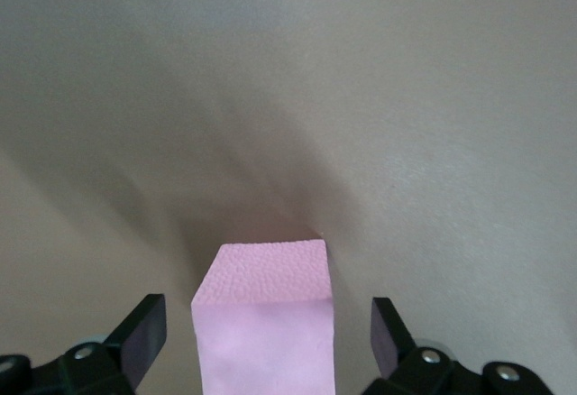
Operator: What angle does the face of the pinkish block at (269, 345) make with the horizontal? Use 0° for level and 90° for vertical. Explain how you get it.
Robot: Normal (right, down, forward): [0.01, 0.23, -0.97]
Up: [-0.05, 0.27, -0.96]
Result: 4°.
